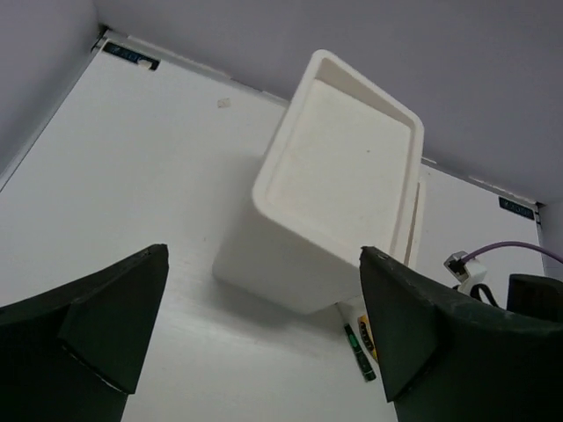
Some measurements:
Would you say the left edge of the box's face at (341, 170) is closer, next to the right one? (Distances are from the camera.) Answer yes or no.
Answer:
Yes
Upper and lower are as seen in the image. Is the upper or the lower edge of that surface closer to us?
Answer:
The lower edge
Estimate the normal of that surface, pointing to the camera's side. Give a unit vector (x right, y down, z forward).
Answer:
(0.30, -0.41, -0.86)
